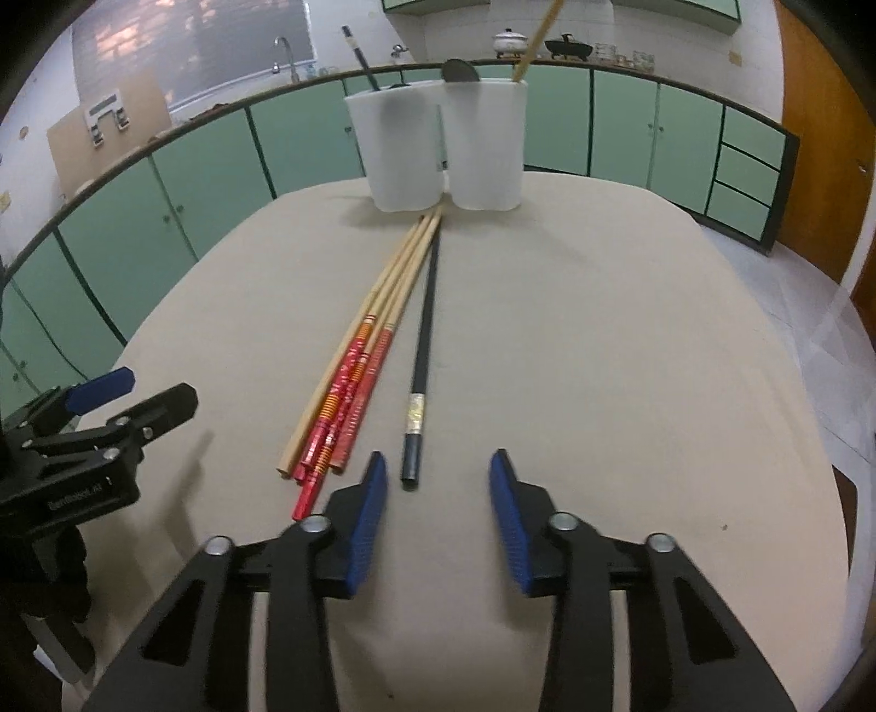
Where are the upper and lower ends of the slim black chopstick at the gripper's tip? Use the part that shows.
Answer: (x=438, y=223) and (x=408, y=489)
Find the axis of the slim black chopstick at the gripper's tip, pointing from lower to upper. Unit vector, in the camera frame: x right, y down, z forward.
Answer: [0.05, -0.73, 0.69]
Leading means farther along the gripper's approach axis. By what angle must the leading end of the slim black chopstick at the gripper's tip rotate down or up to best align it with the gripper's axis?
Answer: Turn it 35 degrees down.
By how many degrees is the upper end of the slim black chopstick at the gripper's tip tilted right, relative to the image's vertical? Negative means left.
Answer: 7
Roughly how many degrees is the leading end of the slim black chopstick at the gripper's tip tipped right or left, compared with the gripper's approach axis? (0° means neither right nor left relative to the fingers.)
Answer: 4 degrees right.
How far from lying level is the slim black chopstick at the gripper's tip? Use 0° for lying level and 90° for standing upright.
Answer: 1 degree.
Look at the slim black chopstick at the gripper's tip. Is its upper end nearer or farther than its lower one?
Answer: Farther.
